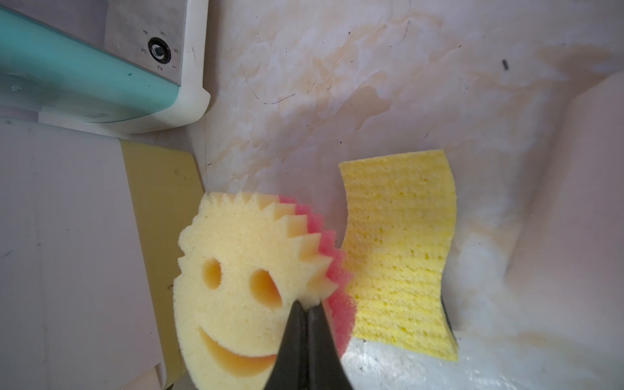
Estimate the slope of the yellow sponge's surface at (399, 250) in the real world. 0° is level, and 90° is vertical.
2 degrees
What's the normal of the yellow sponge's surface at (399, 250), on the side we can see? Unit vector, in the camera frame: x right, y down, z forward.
(-0.46, 0.00, -0.89)
